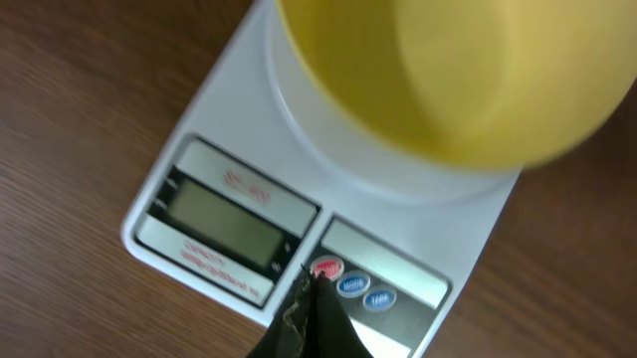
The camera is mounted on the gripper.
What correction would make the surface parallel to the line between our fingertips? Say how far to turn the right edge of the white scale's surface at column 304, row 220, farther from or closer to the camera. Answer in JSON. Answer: {"turn": "closer", "degrees": 4}
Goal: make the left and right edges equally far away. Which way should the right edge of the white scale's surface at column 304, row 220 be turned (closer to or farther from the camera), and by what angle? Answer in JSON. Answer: {"turn": "closer", "degrees": 1}
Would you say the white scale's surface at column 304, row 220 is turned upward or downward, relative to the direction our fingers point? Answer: Up.
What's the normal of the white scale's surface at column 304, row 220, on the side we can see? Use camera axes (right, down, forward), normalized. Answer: [0.07, 0.04, -1.00]
